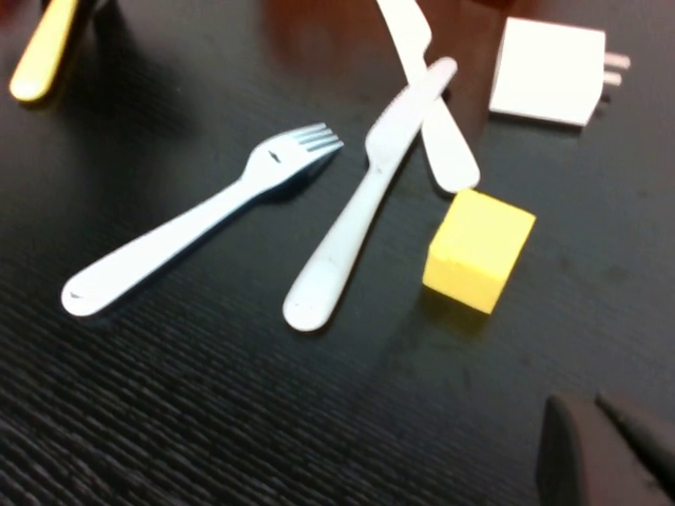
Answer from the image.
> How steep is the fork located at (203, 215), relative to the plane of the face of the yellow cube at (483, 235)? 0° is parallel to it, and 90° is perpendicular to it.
1°
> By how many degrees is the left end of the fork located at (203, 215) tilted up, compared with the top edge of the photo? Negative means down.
-35
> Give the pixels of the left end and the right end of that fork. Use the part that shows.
(67, 311) and (330, 124)
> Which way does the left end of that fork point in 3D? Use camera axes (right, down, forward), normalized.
x=-0.76, y=0.60, z=-0.24
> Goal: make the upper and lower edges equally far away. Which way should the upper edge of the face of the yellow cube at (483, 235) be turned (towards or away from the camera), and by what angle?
Turn it 27° towards the camera
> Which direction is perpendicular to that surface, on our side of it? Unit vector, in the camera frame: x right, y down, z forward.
x=-0.03, y=-0.43, z=-0.90
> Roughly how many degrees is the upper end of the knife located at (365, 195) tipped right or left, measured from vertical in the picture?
26° right
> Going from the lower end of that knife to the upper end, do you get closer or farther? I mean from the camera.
Farther
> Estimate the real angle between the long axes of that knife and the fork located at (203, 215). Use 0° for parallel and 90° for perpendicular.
27°
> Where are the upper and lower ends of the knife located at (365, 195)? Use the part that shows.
(436, 50) and (299, 330)
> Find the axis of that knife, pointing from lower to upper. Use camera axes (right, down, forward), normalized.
x=0.40, y=-0.81, z=0.43
